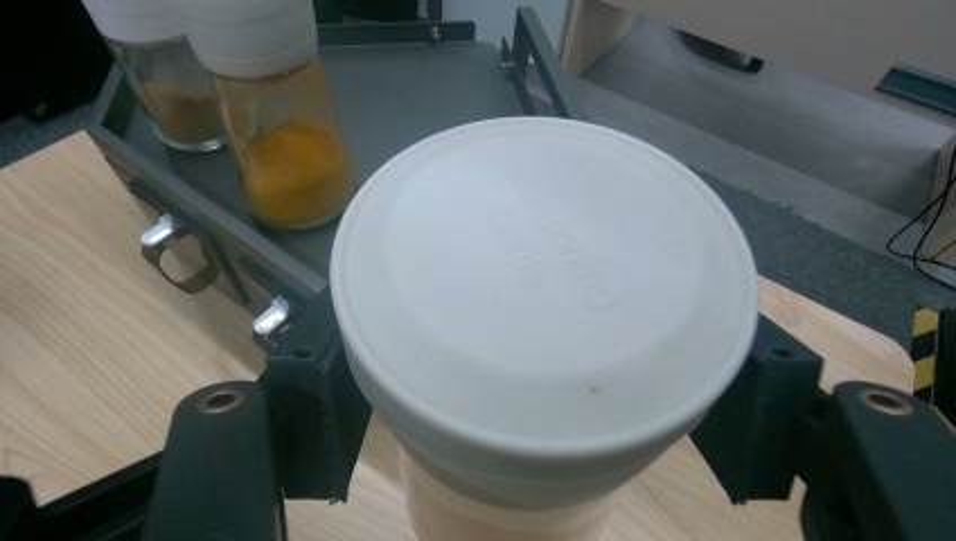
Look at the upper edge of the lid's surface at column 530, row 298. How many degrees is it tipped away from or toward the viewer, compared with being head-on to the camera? 33 degrees away
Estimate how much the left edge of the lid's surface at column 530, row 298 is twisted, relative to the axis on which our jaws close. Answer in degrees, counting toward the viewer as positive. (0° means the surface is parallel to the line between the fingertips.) 0
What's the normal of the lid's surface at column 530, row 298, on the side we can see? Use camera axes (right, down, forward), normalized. x=0.01, y=-0.59, z=-0.81
